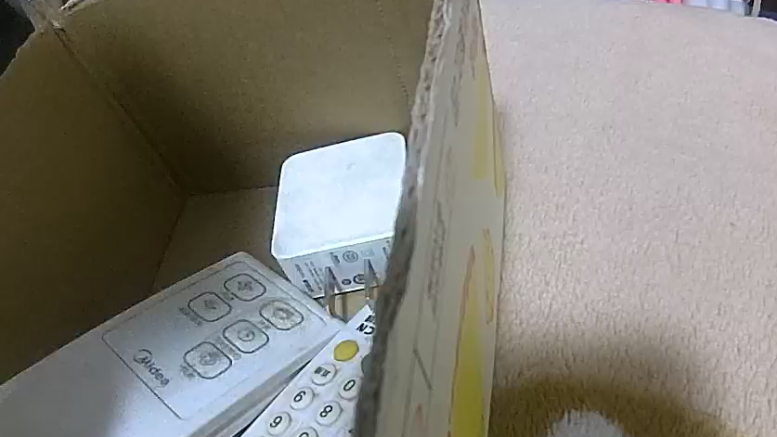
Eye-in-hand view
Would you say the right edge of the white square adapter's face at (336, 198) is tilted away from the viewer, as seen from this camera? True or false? False.
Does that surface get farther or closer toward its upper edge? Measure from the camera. Farther.
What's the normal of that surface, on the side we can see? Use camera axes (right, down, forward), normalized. [-0.23, -0.65, -0.72]
